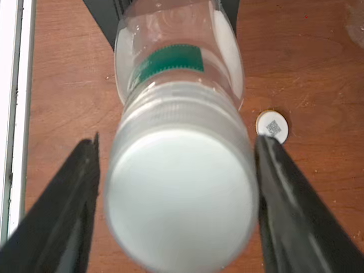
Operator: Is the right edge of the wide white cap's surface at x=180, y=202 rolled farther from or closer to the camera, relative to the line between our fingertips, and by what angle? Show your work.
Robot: Normal (right, down, forward): x=0.03, y=0.48, z=-0.87
Line between the fingertips: x=1.00, y=0.01, z=0.01
Result: 2 degrees farther
